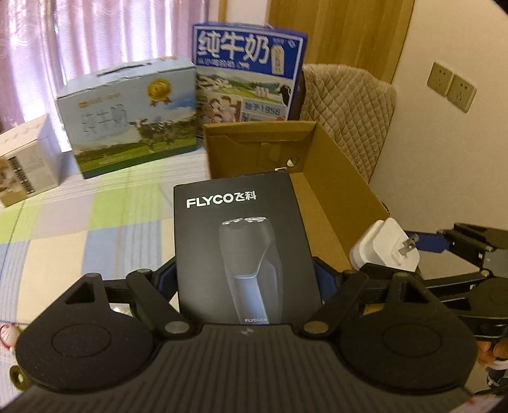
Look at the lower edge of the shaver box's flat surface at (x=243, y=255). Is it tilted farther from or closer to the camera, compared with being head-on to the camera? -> Closer
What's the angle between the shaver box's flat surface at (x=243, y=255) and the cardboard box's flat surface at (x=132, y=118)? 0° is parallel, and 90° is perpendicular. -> 81°
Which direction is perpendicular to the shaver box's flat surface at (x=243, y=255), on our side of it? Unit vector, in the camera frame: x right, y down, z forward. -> x=0.03, y=-0.47, z=-0.88
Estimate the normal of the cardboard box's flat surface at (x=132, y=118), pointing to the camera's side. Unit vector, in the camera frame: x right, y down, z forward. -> x=0.43, y=0.71, z=-0.55
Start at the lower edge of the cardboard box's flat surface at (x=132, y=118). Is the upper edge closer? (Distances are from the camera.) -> Yep
